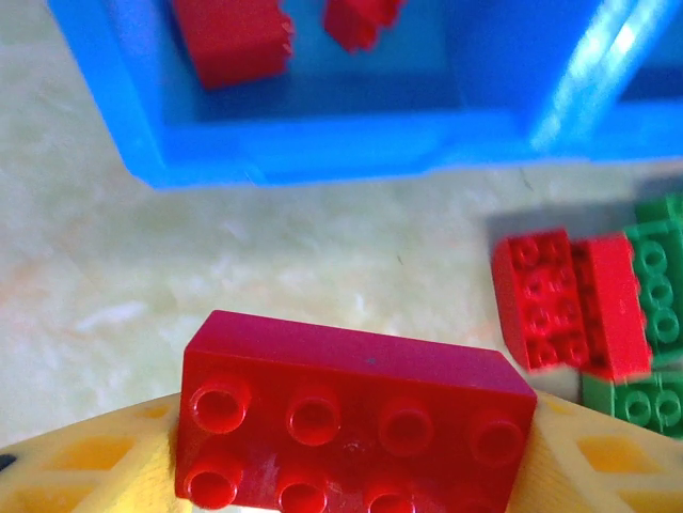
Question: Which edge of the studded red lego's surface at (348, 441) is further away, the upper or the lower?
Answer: Lower.

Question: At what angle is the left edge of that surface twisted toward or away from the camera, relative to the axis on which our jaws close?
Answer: Toward by 1°.

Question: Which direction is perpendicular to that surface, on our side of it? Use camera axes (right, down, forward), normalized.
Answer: x=0.00, y=0.19, z=-0.98

